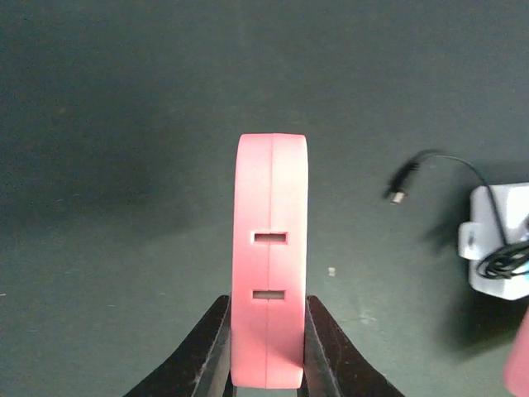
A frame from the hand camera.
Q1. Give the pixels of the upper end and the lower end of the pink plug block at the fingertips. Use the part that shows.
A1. <273, 134> and <265, 388>

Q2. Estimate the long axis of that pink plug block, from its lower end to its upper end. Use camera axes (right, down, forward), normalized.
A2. [0.03, -1.00, 0.06]

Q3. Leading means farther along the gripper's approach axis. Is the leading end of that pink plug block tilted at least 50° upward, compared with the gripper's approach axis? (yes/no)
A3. Yes.

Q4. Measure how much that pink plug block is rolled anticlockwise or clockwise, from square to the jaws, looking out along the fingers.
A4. 2° clockwise.

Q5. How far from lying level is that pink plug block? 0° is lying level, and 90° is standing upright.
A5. 3°.

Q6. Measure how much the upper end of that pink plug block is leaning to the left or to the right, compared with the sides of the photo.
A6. 2° to the right.

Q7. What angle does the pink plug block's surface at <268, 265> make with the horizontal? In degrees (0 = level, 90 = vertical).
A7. 23°.

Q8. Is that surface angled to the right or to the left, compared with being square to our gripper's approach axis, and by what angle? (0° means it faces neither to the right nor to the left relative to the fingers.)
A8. 3° to the right.

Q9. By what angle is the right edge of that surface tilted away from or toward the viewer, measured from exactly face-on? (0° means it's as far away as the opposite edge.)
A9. 2° away from the viewer.

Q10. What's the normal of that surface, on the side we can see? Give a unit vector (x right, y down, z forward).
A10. [0.03, -0.05, -1.00]

